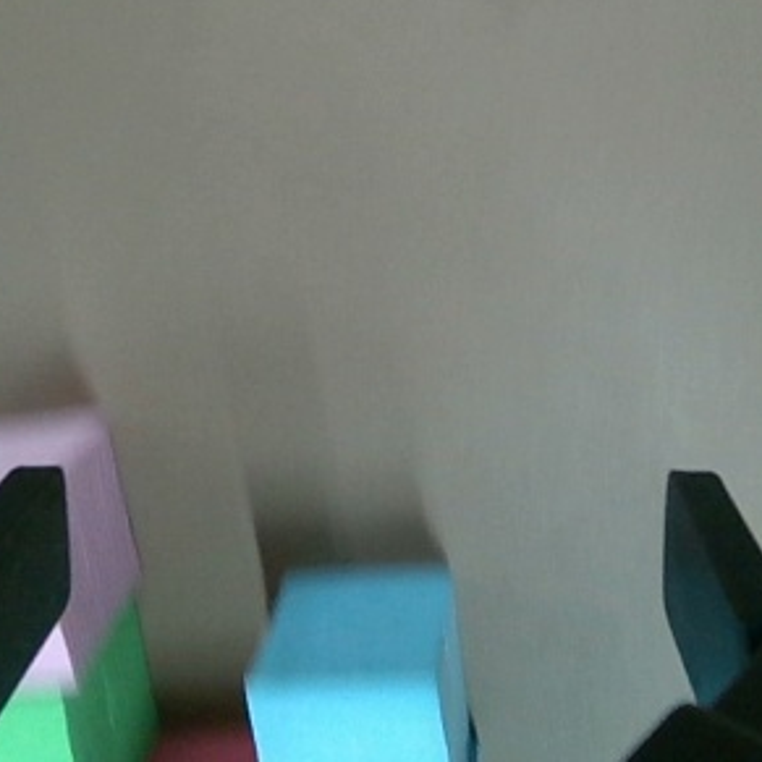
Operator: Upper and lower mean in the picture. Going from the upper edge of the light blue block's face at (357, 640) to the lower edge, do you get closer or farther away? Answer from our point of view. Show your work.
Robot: Normal (right, down, forward): [-0.08, -0.95, -0.29]
Result: Closer.
